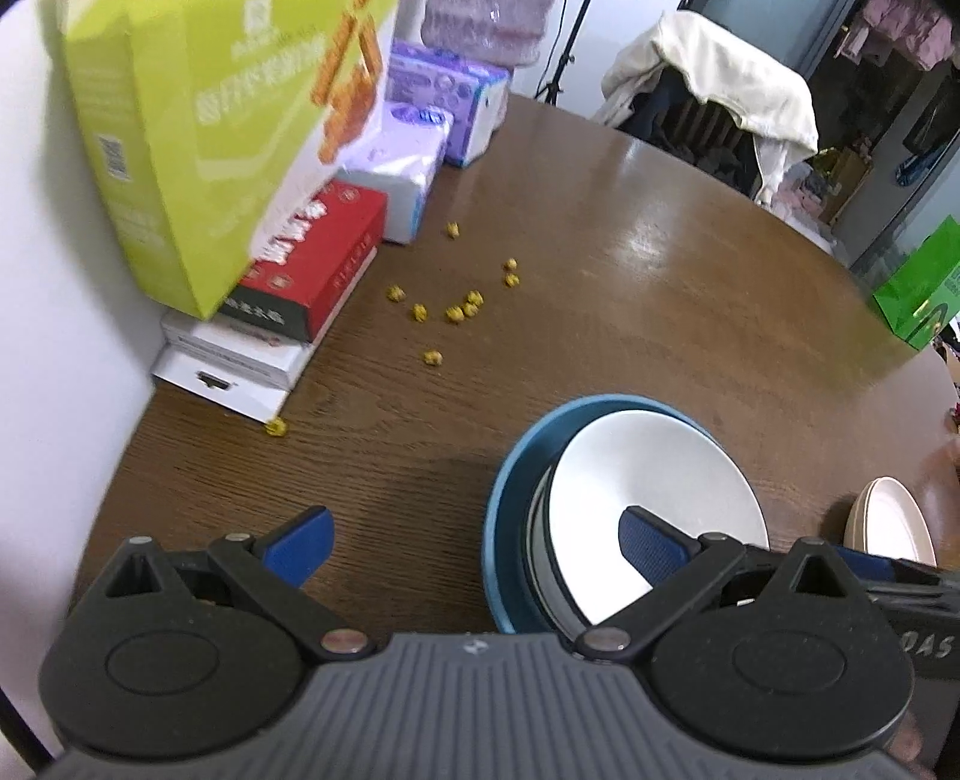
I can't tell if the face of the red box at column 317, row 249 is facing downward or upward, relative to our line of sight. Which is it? upward
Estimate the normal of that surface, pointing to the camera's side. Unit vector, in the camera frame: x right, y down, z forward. (0.17, -0.51, -0.84)
